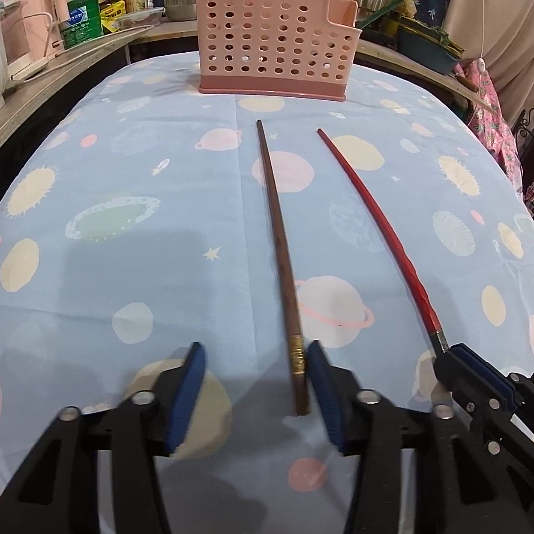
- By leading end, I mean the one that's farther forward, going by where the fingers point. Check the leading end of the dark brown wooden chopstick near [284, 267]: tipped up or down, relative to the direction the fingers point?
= up
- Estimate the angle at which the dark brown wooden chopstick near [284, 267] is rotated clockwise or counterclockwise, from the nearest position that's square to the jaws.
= 6° counterclockwise
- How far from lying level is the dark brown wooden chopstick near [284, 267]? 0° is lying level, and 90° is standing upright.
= 1°
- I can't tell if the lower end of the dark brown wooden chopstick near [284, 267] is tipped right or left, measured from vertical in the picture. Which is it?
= right
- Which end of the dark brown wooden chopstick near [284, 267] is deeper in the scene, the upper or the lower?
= the upper end
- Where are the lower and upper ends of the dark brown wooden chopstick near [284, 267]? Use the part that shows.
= [303, 415] and [258, 120]
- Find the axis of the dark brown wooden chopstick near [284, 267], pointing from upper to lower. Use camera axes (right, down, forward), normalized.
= (0.10, 0.87, -0.49)
